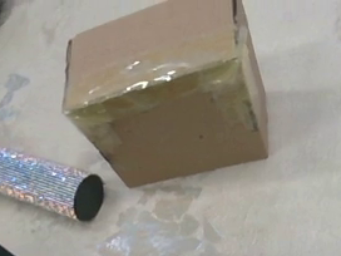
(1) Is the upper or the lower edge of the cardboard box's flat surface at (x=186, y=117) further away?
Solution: Lower.
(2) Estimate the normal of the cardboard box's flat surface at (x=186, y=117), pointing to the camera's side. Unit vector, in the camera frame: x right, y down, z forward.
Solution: [0.03, 0.80, -0.60]
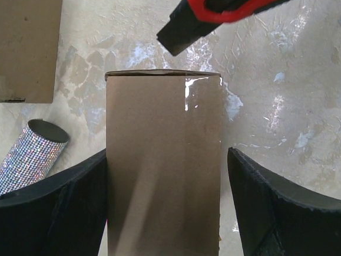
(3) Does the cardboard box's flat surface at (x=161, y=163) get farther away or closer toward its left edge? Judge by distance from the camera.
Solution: Farther away.
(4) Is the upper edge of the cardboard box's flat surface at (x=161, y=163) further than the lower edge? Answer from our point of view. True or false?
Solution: False.
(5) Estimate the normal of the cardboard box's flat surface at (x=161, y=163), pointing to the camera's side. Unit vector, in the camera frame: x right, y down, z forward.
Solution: [-0.17, 0.09, -0.98]
